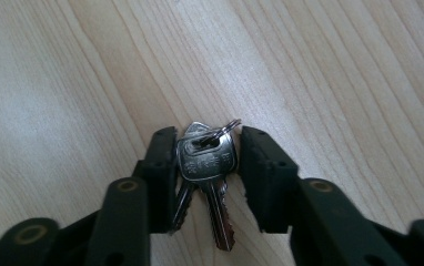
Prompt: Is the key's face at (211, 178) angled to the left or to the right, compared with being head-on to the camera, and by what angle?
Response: 9 deg right

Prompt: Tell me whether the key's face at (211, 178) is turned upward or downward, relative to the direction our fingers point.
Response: Up

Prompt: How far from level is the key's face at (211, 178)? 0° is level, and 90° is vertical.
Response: 5 deg

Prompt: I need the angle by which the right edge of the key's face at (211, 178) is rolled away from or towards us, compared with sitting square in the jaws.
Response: 3 deg away

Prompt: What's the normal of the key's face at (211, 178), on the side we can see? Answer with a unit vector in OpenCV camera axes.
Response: x=0.15, y=0.03, z=-0.99

